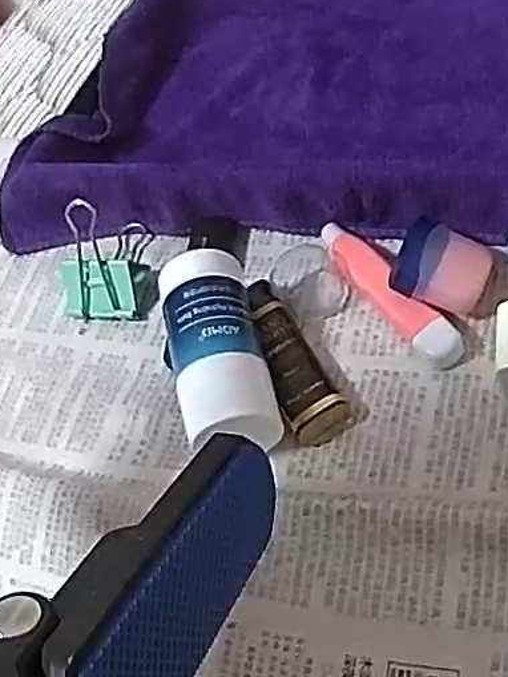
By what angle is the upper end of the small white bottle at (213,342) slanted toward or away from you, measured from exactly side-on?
away by 34 deg

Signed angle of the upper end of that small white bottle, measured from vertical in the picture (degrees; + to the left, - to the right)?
12

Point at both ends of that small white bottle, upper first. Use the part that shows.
(191,224) and (241,458)

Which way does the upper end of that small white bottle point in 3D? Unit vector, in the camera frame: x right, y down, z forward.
[-0.20, -0.82, 0.54]

